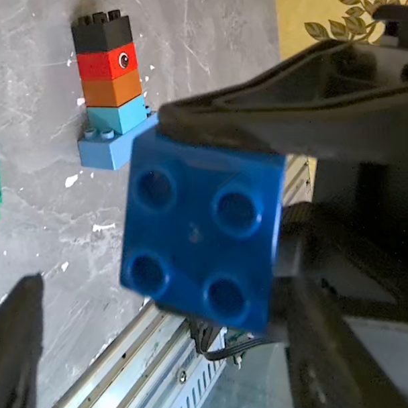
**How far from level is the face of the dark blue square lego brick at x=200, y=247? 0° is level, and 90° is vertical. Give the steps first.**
Normal (right, down, forward): (-0.02, 0.33, -0.94)
Up: (0.88, 0.10, -0.47)
Result: 63 degrees

